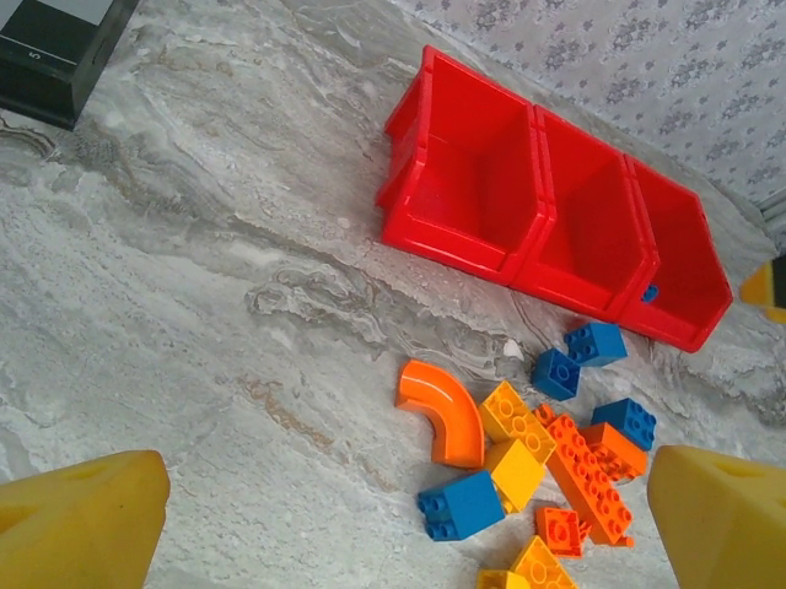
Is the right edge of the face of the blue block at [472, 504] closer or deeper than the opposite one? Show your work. Normal (right, down, forward): [0.43, -0.42, -0.80]
Result: Deeper.
